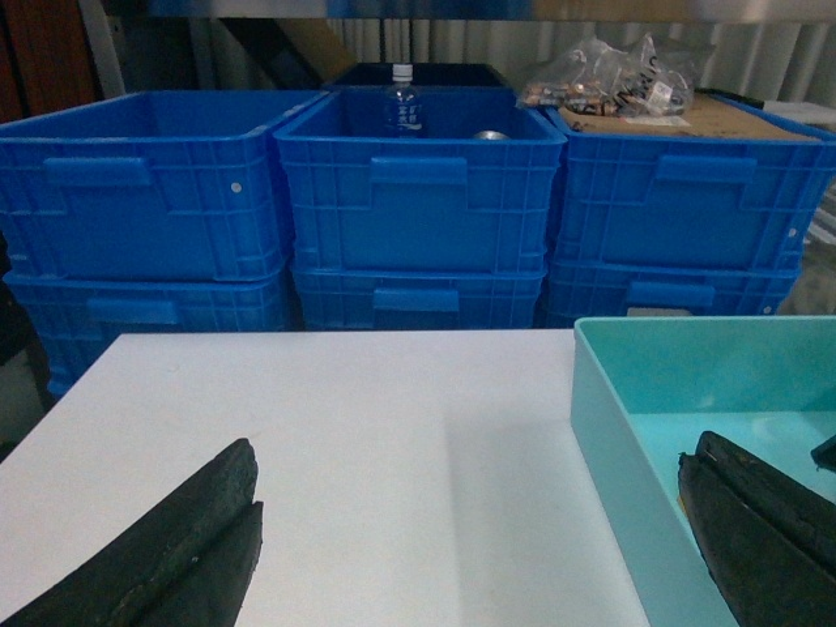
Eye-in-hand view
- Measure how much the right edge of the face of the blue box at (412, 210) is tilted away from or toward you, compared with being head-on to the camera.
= toward me by 2°
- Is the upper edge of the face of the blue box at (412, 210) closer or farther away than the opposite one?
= closer
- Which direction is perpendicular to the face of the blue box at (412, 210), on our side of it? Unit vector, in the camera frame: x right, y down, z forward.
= [-0.03, 0.53, -0.85]
